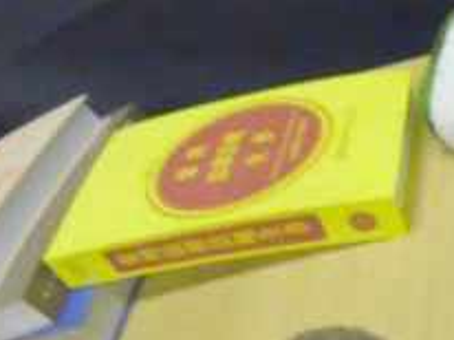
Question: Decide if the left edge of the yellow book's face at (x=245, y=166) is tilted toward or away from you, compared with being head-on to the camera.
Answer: away

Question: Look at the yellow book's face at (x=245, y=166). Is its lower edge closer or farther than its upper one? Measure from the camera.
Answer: closer

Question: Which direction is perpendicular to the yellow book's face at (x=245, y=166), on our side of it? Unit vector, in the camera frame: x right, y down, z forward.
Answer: x=-0.40, y=-0.73, z=-0.55

